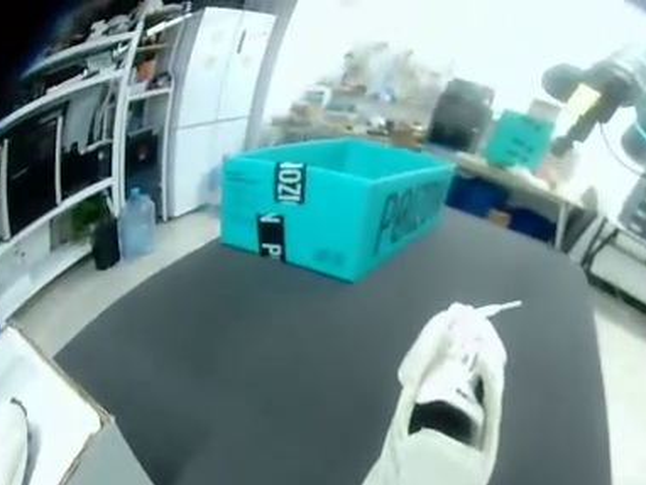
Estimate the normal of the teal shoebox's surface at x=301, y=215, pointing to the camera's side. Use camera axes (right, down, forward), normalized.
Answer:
(-0.53, 0.30, -0.79)
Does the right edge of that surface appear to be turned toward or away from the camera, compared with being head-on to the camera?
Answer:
Toward the camera
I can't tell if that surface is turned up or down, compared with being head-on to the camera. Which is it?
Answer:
Down
